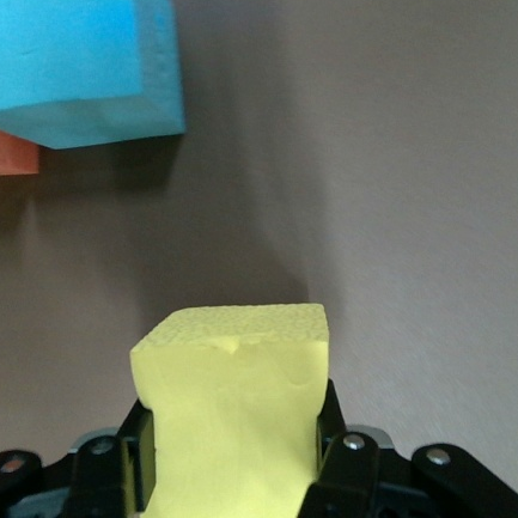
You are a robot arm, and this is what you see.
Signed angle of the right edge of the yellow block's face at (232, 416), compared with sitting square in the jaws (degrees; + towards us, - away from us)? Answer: 3
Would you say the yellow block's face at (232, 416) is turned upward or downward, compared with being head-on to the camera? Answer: Down.
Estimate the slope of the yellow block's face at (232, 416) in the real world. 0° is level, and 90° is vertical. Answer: 4 degrees.
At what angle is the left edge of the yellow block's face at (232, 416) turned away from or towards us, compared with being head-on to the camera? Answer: Away by 8 degrees.
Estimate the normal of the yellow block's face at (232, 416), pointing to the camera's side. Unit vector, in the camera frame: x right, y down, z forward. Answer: x=-0.07, y=0.12, z=-0.99
